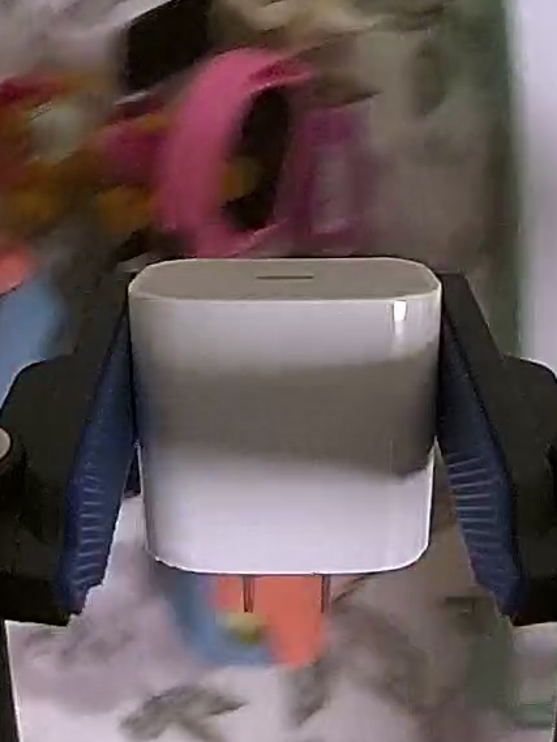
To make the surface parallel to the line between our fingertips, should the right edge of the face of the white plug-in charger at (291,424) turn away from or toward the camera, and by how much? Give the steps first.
Normal (right, down, forward): (0.00, 0.38, -0.92)
Line between the fingertips: (1.00, 0.00, 0.02)
Result: turn it 1° away from the camera

